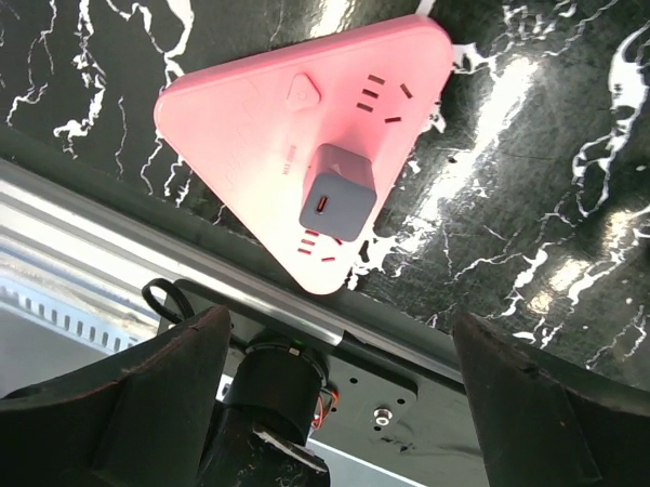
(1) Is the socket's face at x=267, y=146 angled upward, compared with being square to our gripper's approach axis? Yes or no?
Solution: yes
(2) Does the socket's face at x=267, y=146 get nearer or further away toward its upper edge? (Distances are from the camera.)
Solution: nearer
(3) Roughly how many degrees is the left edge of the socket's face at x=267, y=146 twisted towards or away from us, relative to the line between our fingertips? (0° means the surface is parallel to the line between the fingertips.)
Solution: towards us by 2 deg
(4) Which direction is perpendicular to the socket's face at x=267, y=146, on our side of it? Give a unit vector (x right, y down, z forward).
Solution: [-0.01, 0.56, -0.83]
